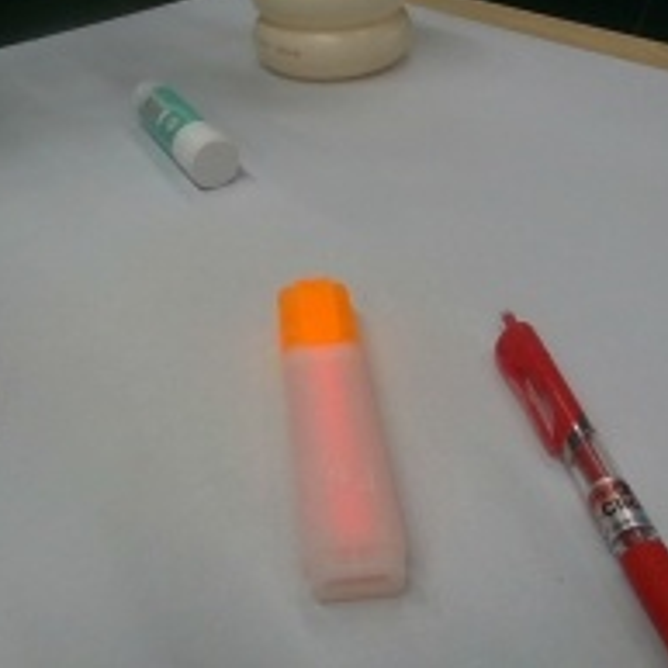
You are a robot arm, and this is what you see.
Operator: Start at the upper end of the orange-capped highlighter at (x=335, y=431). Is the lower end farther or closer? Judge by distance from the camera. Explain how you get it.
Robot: Ends: lower (x=360, y=598); upper (x=312, y=280)
Axis, upper to lower (right, down, forward): [0.11, 0.67, -0.74]
Result: closer
